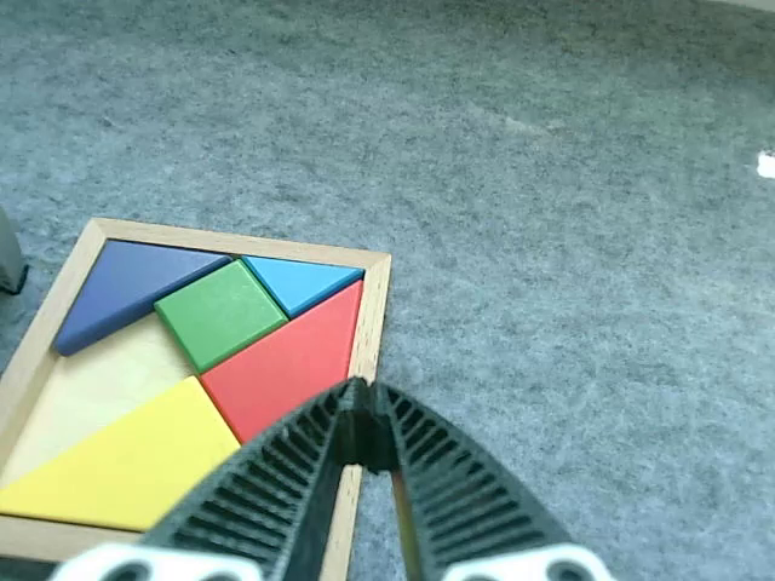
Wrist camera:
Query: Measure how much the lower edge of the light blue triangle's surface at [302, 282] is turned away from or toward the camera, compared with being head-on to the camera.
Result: Toward the camera by 37 deg.
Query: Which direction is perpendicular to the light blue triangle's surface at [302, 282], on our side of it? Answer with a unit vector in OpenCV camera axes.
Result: (0.06, -0.59, -0.80)
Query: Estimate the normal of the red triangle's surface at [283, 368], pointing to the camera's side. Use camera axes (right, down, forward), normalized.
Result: (0.06, -0.56, -0.83)
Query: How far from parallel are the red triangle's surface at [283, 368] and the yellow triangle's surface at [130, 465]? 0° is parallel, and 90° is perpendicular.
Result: 1 deg.
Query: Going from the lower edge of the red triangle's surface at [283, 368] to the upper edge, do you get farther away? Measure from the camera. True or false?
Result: True.
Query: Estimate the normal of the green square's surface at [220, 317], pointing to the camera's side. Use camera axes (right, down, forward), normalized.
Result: (0.05, -0.57, -0.82)
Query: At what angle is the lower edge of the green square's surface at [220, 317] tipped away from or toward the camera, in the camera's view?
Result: Toward the camera by 33 deg.
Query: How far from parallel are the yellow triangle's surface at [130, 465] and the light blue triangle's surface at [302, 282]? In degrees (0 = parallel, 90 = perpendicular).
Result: 2 deg.
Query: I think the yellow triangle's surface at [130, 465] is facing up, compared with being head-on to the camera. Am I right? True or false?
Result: True.
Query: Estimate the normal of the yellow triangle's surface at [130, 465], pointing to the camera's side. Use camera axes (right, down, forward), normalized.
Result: (0.05, -0.56, -0.83)
